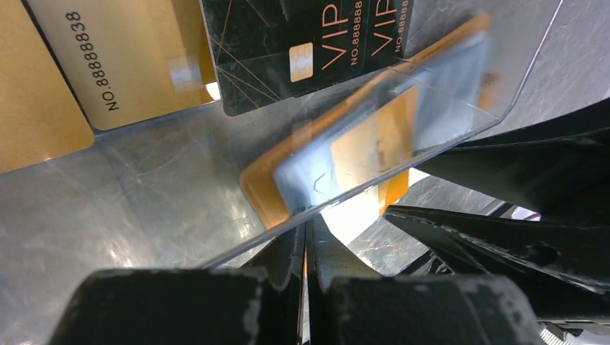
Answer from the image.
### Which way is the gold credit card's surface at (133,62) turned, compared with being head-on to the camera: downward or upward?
downward

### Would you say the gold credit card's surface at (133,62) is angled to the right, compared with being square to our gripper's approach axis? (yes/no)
yes

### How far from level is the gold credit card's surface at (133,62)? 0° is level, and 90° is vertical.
3 degrees

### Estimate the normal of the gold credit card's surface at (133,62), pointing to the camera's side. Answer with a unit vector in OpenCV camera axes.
x=0.53, y=0.54, z=-0.66

